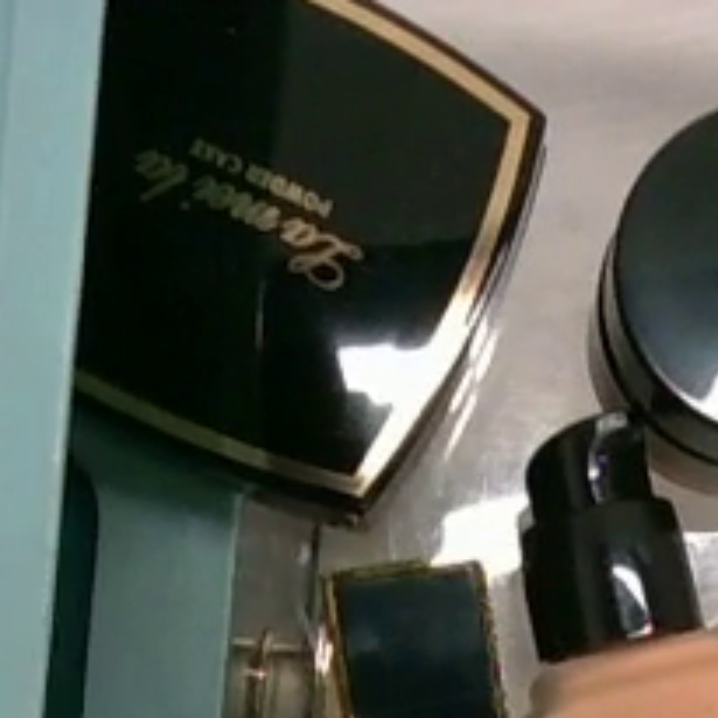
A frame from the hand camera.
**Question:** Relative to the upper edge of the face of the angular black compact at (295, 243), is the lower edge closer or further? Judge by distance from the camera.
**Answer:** Closer

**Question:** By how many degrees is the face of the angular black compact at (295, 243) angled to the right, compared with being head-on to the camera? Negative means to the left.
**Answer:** -6

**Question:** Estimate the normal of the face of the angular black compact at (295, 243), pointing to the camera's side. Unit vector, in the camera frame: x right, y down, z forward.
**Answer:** [-0.05, -0.29, -0.96]

